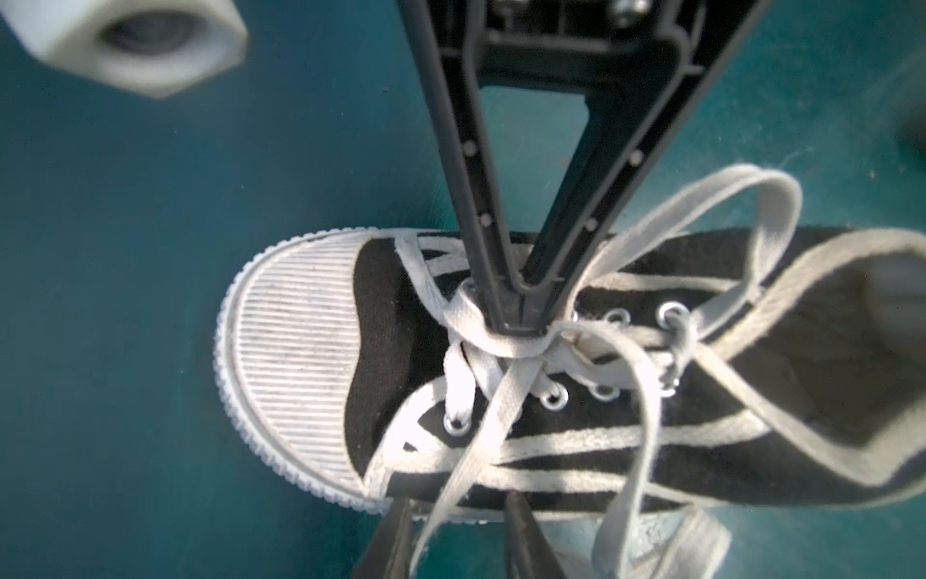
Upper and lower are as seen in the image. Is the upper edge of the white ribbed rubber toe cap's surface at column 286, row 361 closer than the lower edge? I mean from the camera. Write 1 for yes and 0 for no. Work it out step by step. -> Normal (right, down, forward): x=0.06, y=-0.31, z=-0.95
Result: 0
